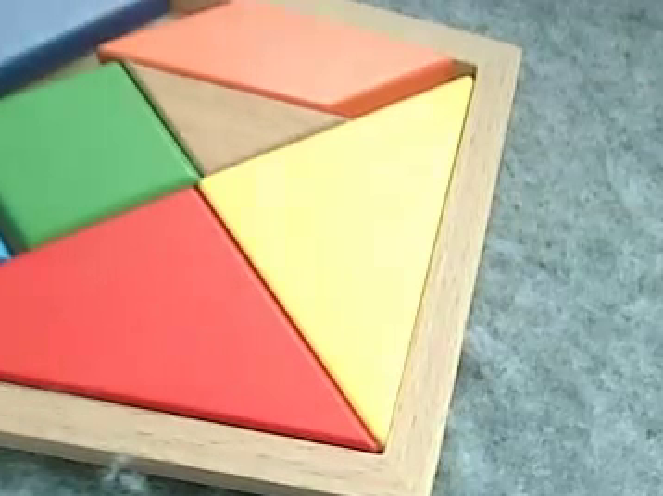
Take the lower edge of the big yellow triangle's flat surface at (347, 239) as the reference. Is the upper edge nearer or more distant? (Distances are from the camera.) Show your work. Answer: Normal (right, down, forward): [-0.01, -0.56, -0.83]
Result: More distant
